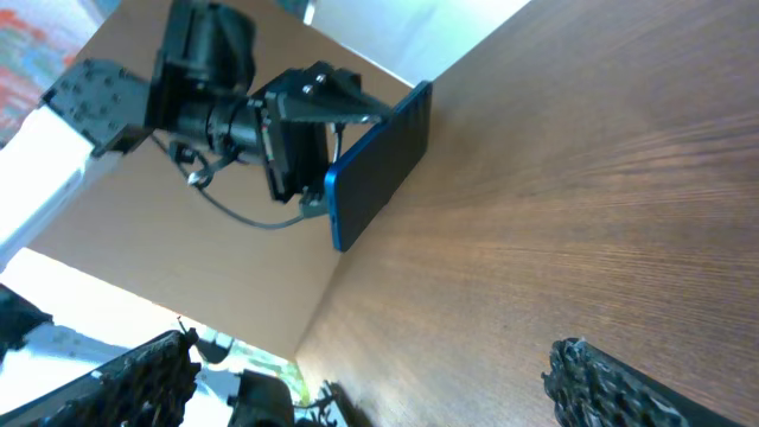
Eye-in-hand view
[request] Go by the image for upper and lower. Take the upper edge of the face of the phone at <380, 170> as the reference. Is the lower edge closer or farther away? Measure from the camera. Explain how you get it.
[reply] Normal (right, down, forward): [0.87, 0.31, -0.38]
Result: Farther away
